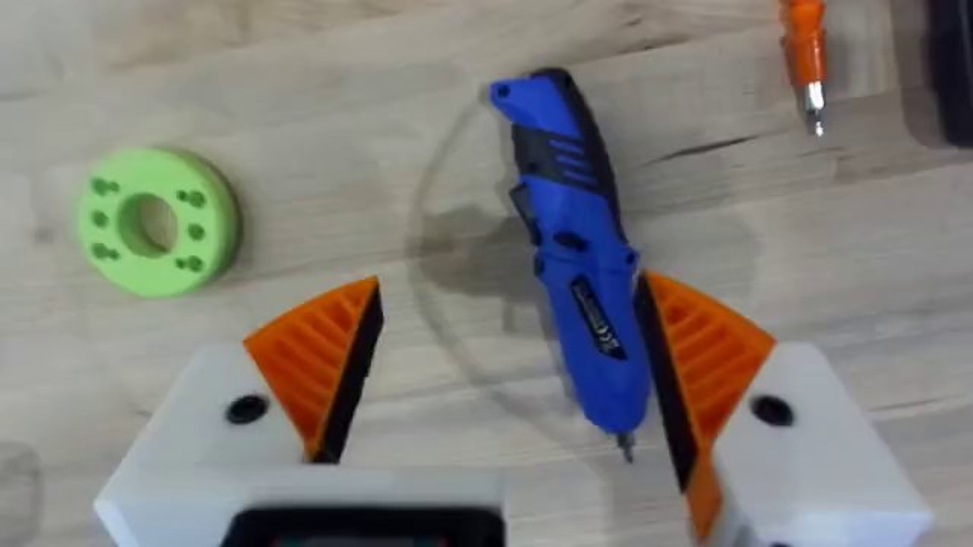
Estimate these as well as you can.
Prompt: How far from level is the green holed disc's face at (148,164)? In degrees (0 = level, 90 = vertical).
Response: 1 degree

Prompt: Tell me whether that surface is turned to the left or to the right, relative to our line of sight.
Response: left

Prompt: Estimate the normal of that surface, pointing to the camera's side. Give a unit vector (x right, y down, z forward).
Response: [-0.08, 0.20, -0.98]

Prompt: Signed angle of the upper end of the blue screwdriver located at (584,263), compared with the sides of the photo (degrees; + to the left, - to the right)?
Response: 12

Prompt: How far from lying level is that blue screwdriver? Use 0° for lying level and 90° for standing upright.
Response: 4 degrees

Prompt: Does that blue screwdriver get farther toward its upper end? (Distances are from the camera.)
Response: no

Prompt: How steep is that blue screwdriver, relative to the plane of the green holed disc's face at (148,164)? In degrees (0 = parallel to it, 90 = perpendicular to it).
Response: 3 degrees

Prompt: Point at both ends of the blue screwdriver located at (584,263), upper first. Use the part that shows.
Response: (543,68) and (626,463)

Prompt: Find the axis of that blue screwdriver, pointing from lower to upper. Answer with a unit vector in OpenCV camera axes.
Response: [-0.22, -0.97, -0.13]

